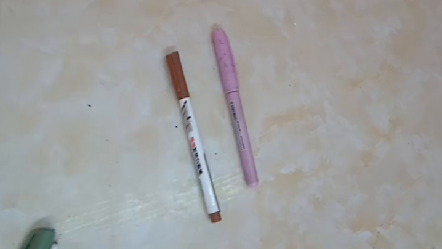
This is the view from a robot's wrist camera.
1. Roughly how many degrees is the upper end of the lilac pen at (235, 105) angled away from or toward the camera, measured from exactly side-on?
away from the camera by 6 degrees
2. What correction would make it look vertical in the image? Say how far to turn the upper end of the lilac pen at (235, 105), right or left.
turn it right by 13 degrees
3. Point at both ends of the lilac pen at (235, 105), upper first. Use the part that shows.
(217, 26) and (253, 187)
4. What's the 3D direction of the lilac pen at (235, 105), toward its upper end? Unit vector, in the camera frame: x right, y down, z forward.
x=-0.22, y=-0.97, z=0.07
